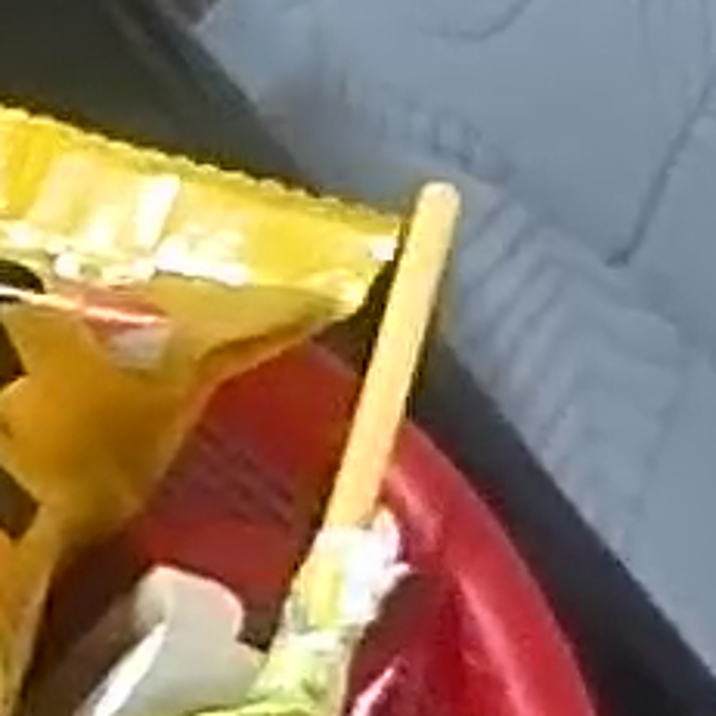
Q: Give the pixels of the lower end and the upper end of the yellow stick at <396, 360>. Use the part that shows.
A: <345, 537> and <445, 183>
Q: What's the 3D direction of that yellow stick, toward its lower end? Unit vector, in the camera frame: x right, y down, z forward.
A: x=-0.24, y=0.81, z=-0.53
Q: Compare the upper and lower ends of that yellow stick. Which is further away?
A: the upper end
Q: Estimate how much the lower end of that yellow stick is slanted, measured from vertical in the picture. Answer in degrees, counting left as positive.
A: 16
